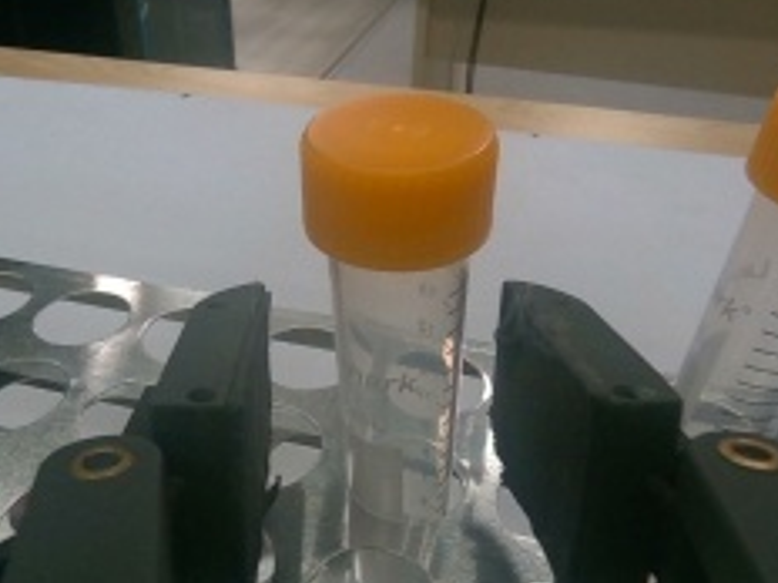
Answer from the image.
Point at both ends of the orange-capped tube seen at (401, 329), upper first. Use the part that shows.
(402, 95) and (399, 560)

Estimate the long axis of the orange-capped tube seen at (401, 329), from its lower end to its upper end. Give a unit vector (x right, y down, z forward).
x=-0.01, y=-0.80, z=-0.61

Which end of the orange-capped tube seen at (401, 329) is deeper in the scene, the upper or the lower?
The lower end.

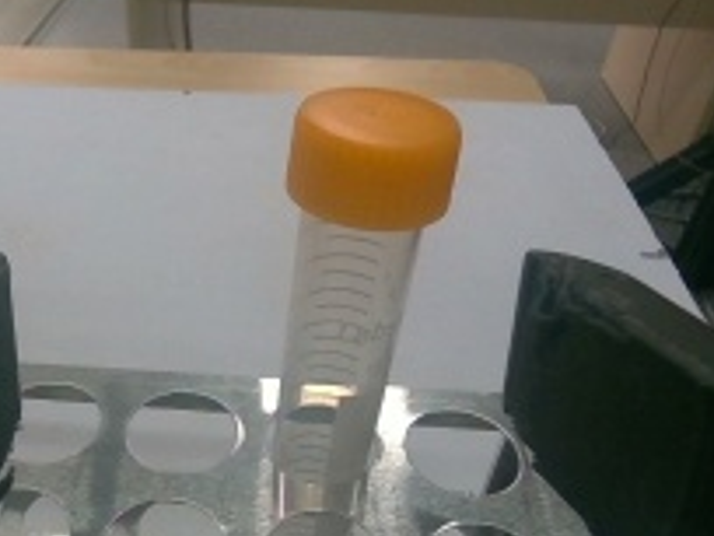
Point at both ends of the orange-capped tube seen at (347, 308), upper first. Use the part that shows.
(379, 89) and (314, 524)

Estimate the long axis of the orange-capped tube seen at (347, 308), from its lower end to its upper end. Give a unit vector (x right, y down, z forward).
x=0.12, y=-0.83, z=-0.55

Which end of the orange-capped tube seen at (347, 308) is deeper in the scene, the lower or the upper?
The lower end.

